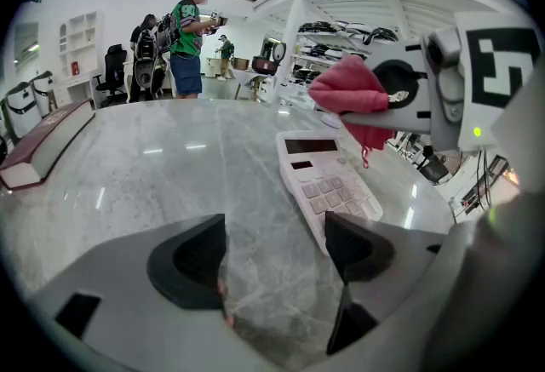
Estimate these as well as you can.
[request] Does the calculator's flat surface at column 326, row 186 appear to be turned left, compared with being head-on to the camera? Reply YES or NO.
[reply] NO
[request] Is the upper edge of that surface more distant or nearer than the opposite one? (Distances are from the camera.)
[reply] more distant
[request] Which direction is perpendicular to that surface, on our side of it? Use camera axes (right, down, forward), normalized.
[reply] x=0.26, y=-0.45, z=-0.85
